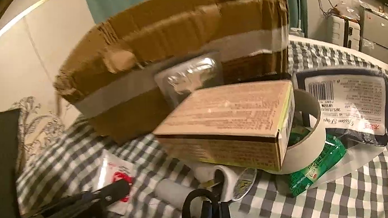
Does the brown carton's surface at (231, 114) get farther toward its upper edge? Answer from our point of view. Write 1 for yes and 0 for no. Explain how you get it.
Normal (right, down, forward): (-0.42, -0.81, -0.40)
Result: 1
